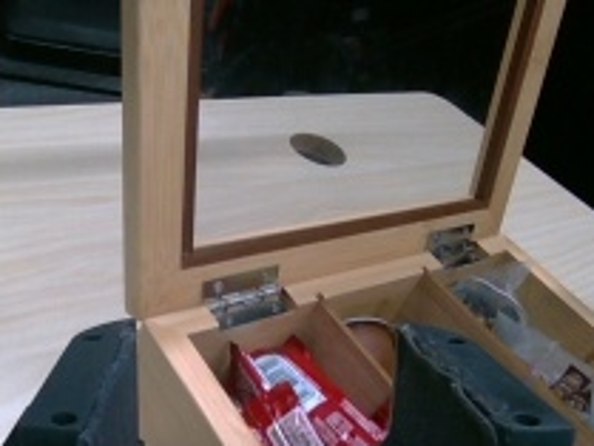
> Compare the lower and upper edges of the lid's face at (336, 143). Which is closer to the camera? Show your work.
Normal (right, down, forward): [0.67, 0.23, -0.70]
Result: Upper.
